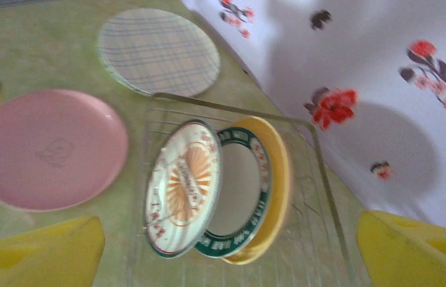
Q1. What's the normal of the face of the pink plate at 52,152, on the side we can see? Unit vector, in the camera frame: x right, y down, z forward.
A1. (0.37, -0.42, -0.83)

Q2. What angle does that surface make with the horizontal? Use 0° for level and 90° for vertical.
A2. 2 degrees

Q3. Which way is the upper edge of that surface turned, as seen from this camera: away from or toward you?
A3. Away

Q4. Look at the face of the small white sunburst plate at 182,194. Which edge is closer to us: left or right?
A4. Right

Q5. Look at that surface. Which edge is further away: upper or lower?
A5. Upper

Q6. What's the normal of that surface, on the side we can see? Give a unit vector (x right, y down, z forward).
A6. (-0.74, -0.30, -0.60)

